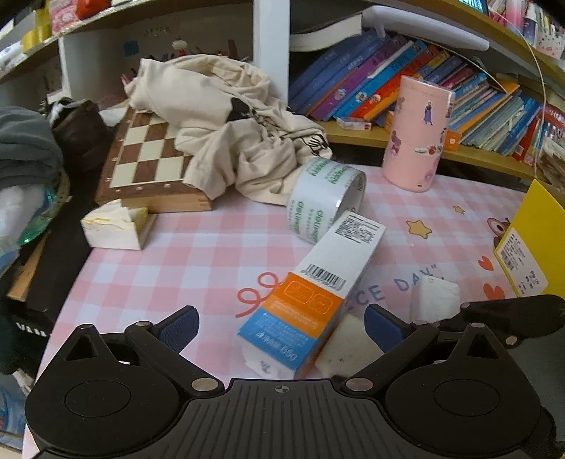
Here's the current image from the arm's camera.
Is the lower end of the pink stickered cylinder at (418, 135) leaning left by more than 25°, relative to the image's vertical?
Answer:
no
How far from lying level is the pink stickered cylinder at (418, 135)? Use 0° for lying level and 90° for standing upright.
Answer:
88°
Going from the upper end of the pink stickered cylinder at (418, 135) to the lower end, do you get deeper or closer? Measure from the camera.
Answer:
deeper
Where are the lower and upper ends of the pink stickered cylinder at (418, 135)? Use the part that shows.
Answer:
(402, 188) and (430, 82)
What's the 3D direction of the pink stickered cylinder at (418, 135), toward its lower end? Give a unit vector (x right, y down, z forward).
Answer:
(-0.04, 0.77, 0.64)
